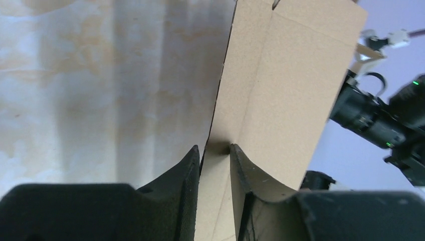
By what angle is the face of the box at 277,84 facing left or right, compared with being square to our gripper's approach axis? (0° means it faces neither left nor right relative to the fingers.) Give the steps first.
Normal (right, down, forward): (0.42, 0.31, -0.85)
Fingers: (0.01, -0.76, 0.65)
Result: Right by 29 deg.
